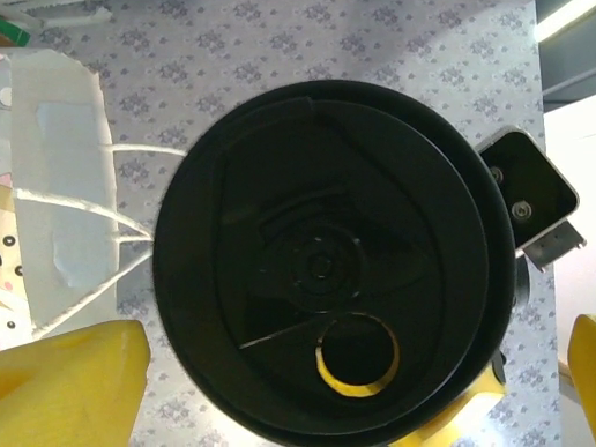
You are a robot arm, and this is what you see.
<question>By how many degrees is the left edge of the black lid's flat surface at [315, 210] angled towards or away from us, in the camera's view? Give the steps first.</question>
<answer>Normal (right, down, forward): (-0.16, 0.11, -0.98)
Result: 7 degrees away from us</answer>
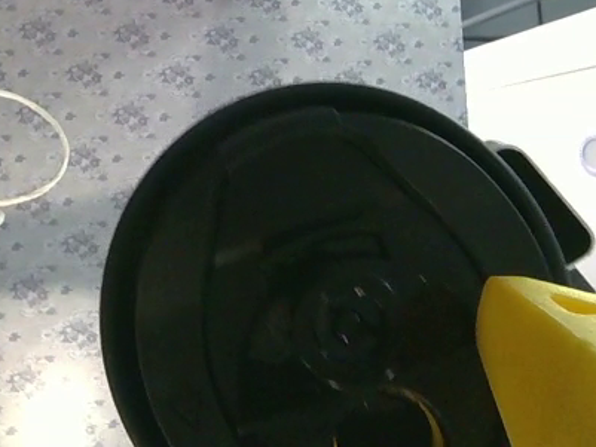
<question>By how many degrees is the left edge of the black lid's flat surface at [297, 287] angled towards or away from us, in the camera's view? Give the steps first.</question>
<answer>Normal (right, down, forward): (0.12, 0.11, -0.99)
Result: 7 degrees towards us</answer>
